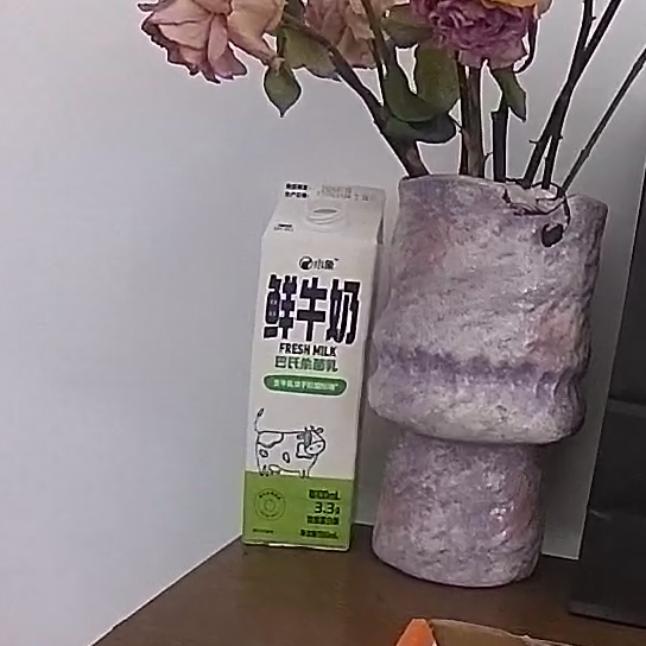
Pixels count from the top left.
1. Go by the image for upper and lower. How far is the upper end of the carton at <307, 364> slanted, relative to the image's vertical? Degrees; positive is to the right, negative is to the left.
6
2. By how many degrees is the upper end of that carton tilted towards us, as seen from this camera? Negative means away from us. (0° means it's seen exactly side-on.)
8
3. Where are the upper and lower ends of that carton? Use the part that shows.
<331, 184> and <291, 546>
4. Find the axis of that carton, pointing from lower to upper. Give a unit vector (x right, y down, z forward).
(0.11, -0.99, -0.08)
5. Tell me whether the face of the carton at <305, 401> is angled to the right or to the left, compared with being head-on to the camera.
Left
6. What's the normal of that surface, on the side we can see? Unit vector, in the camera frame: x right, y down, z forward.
(-0.13, 0.07, -0.99)
